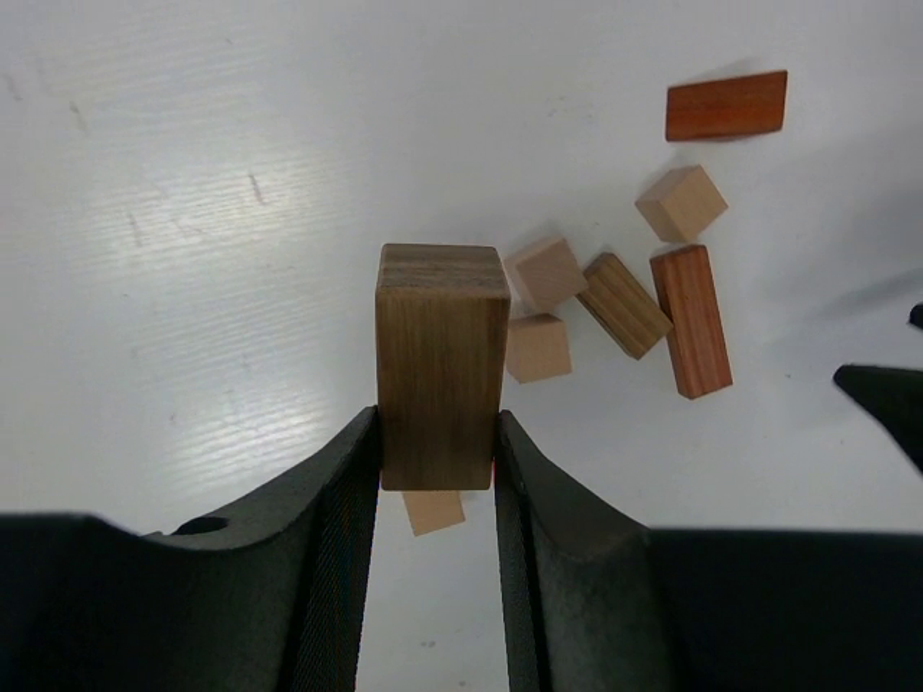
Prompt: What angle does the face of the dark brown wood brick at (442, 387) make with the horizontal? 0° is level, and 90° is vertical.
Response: 19 degrees.

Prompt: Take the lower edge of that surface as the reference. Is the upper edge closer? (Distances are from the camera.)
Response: Yes.

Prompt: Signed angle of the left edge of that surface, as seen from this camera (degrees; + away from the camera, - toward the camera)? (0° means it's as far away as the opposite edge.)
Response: 0

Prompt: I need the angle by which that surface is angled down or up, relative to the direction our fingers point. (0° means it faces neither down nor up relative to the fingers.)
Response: 21 degrees up.

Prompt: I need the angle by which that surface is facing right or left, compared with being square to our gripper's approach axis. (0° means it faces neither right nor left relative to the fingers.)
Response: 2 degrees right.

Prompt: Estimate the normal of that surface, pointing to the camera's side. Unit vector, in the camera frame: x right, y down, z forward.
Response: x=0.02, y=0.48, z=-0.88

